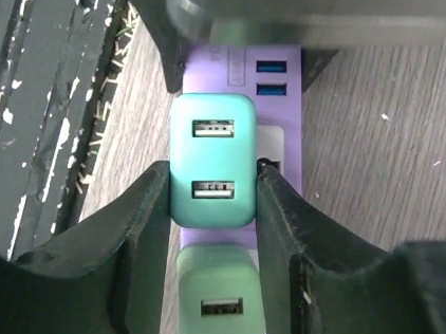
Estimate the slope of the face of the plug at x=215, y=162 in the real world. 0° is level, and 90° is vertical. 6 deg
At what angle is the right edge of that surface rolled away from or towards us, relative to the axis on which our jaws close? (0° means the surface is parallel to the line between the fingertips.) 1 deg towards
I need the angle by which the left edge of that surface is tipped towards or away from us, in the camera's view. 1 deg away
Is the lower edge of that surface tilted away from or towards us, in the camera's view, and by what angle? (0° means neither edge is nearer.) 1 deg towards
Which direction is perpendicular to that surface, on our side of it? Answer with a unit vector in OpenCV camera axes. [0.00, -0.01, -1.00]
